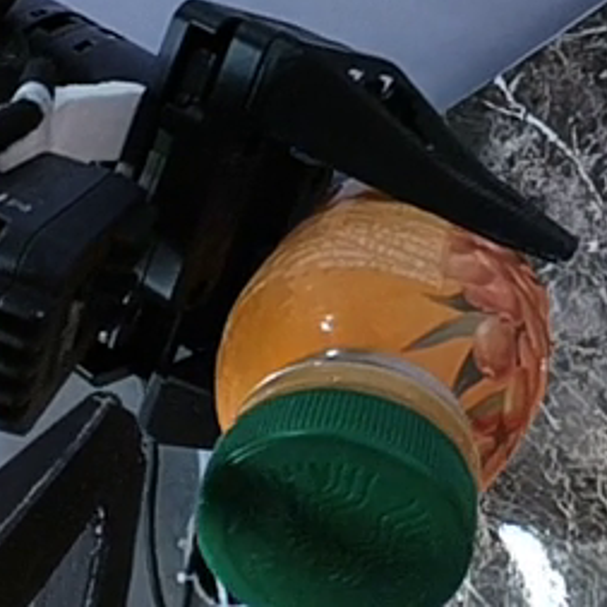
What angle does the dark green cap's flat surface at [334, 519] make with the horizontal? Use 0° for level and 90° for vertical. 48 degrees
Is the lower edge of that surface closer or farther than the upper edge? farther
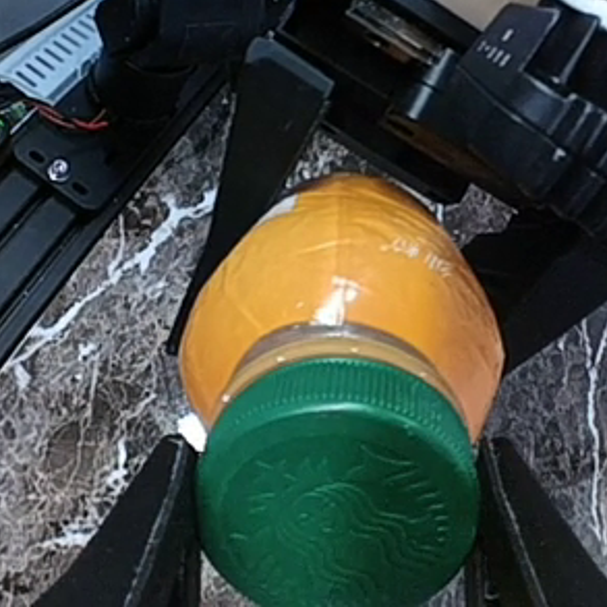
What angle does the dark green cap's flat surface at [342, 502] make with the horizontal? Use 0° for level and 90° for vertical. 51 degrees
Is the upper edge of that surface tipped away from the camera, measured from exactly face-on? no
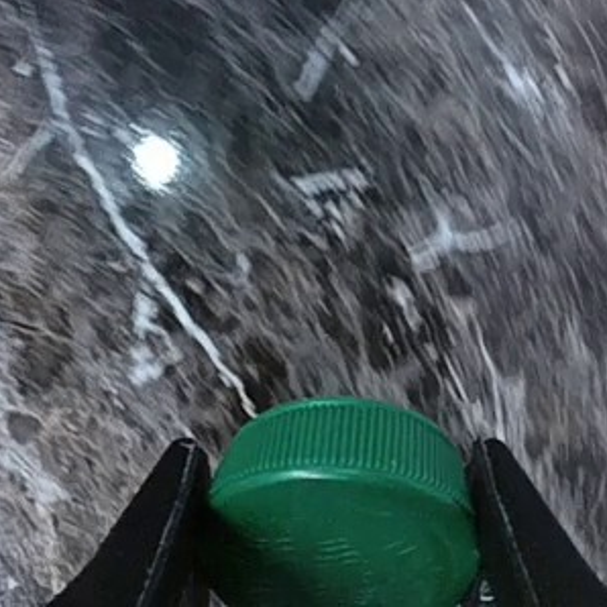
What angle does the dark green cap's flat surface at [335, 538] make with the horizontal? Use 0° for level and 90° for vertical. 41 degrees
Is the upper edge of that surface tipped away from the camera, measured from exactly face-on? no
